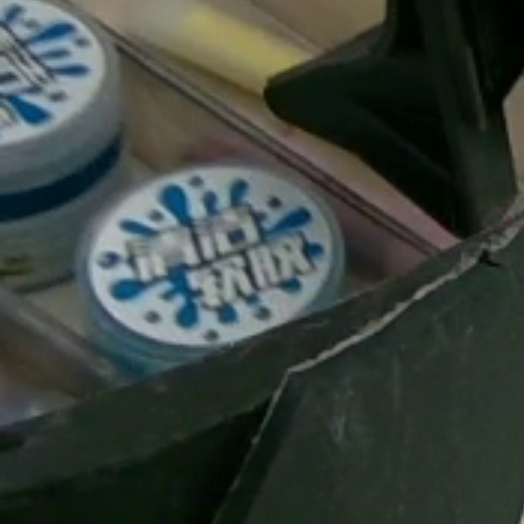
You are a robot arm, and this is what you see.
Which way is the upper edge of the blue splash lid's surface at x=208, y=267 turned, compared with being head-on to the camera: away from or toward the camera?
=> Away.
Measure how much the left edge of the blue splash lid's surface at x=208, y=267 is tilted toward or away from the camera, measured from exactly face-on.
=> 4° away.
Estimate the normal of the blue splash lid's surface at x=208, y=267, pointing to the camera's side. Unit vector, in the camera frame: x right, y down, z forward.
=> (-0.03, -0.55, -0.84)
